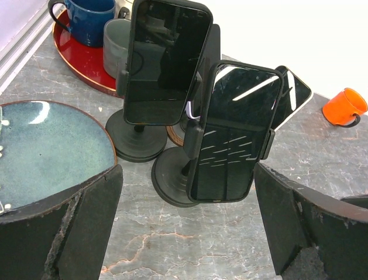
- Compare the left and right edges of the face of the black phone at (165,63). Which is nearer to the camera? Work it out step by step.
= Normal (right, down, forward): [0.25, 0.75, -0.62]
Result: Left
